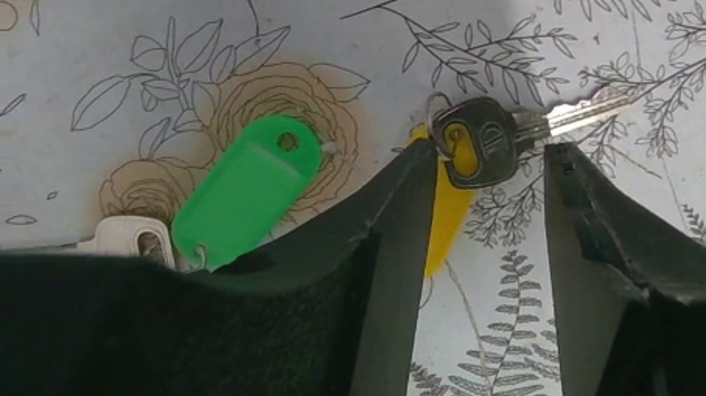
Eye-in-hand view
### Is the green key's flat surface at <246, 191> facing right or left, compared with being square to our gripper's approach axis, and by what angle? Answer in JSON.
{"direction": "right", "degrees": 8}

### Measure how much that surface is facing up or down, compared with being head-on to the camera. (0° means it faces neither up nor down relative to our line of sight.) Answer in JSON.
{"direction": "down", "degrees": 21}

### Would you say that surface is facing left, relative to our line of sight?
yes

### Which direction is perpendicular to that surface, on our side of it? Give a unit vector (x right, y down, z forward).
(-0.12, 0.36, -0.92)

